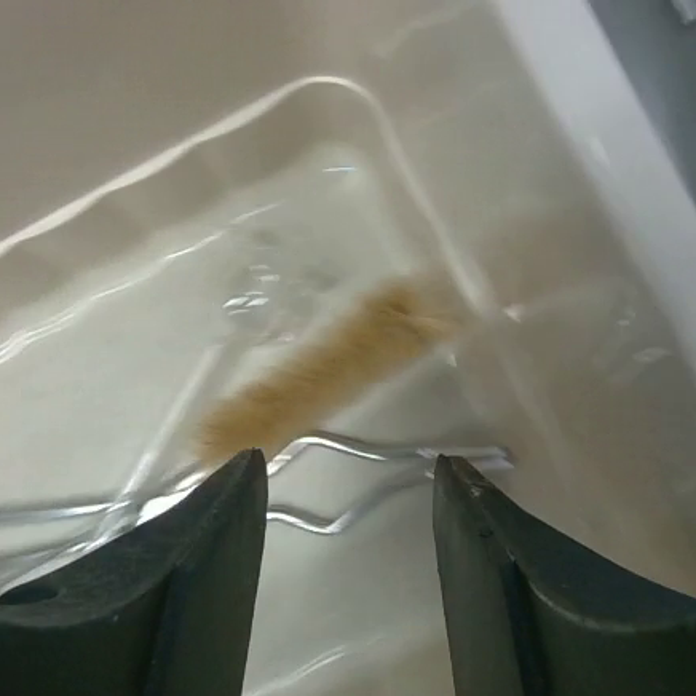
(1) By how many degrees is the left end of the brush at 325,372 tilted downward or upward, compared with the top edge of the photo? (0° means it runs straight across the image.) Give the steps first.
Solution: Ends: left 198,459; right 450,286
Result: 34° downward
